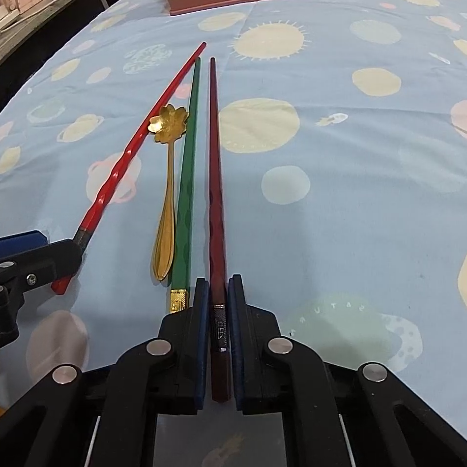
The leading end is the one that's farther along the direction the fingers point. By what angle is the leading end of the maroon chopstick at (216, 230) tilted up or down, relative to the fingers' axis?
up by 39 degrees
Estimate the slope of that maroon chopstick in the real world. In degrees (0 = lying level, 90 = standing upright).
3 degrees
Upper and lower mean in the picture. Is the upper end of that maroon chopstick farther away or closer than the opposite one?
farther away
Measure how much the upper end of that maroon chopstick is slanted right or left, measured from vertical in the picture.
left by 2 degrees
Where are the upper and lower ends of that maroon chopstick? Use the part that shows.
(212, 57) and (221, 402)
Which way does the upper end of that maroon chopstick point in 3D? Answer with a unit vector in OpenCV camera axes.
x=-0.05, y=-0.85, z=0.53
